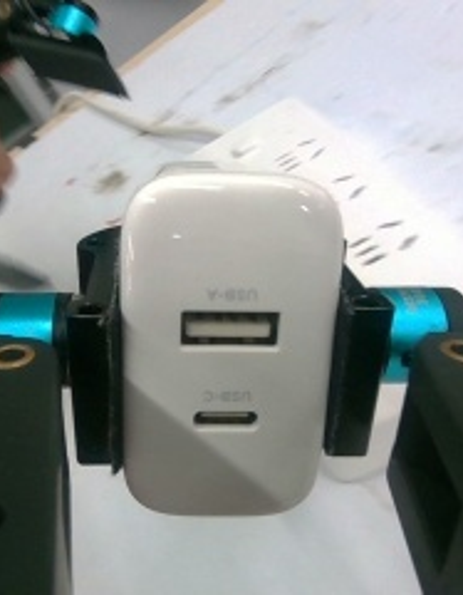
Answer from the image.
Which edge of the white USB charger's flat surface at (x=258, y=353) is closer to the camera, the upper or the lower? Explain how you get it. Normal (right, down, forward): (0.07, 0.23, -0.97)
Result: upper
